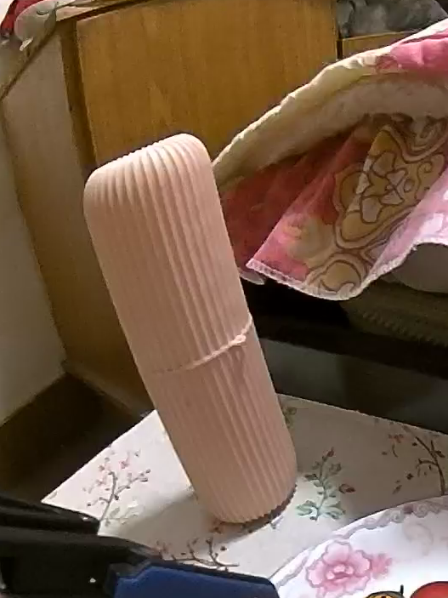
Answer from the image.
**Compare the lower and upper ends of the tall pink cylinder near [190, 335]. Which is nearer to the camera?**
the upper end

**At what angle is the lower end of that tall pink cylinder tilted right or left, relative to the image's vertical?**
right by 17°

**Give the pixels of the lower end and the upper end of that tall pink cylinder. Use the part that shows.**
[259, 518] and [142, 148]

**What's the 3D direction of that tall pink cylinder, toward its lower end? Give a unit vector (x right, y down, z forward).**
(0.30, 0.91, 0.29)

